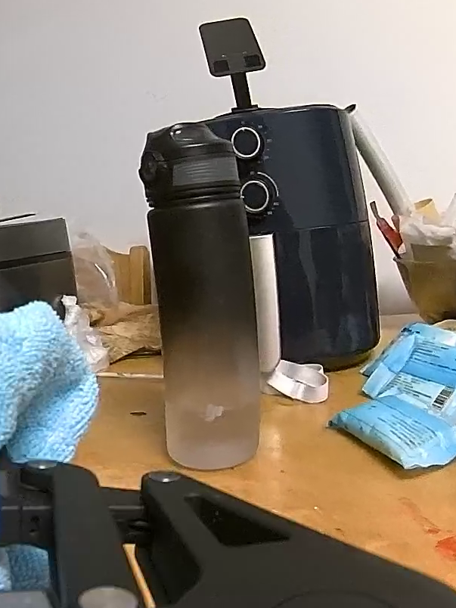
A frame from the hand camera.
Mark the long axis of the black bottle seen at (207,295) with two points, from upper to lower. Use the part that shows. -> (187,123) and (211,469)
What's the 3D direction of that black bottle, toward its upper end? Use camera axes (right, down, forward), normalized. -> (-0.06, -0.99, -0.16)
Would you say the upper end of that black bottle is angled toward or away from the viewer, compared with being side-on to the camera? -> toward
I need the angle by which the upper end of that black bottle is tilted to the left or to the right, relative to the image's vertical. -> 4° left
